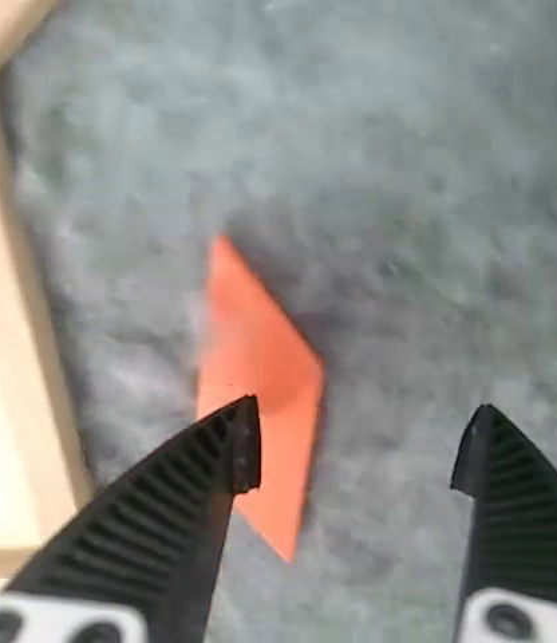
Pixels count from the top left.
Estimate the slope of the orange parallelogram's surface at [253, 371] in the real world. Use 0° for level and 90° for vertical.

5°

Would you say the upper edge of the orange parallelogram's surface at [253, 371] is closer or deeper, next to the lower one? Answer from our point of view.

closer

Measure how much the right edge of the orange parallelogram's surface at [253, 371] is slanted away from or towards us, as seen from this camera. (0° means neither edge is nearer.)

towards us by 10°

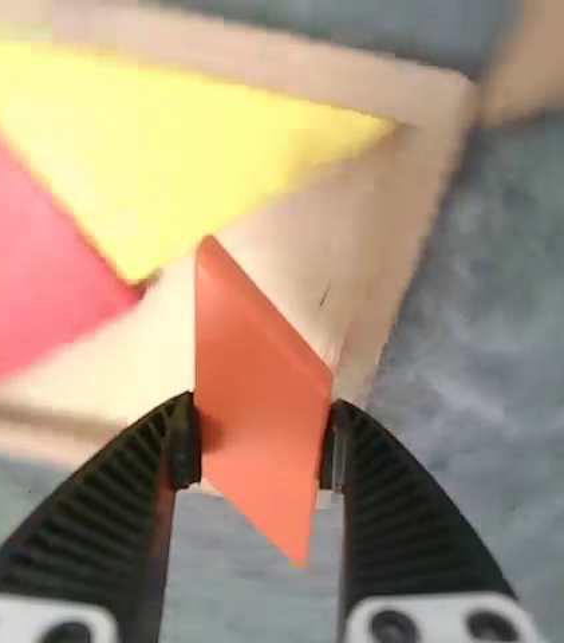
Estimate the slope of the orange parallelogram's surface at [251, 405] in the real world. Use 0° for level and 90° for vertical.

15°

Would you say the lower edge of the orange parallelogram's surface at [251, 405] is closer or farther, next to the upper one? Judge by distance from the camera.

farther

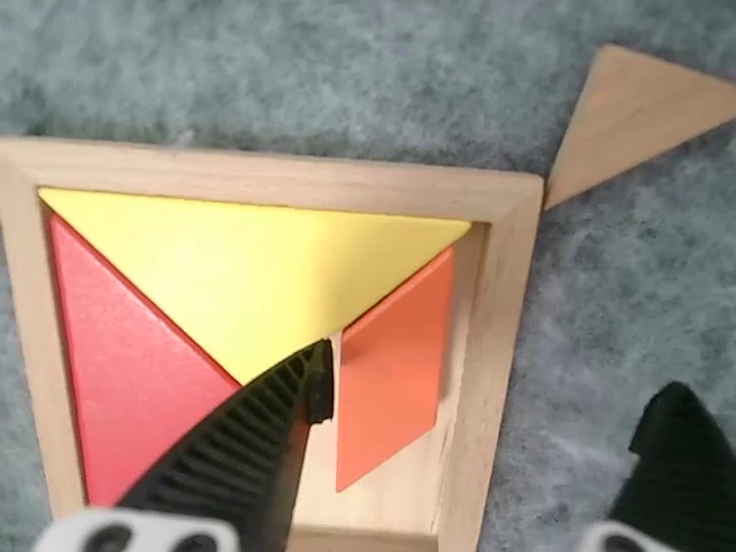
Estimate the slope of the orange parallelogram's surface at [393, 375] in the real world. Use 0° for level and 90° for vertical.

2°

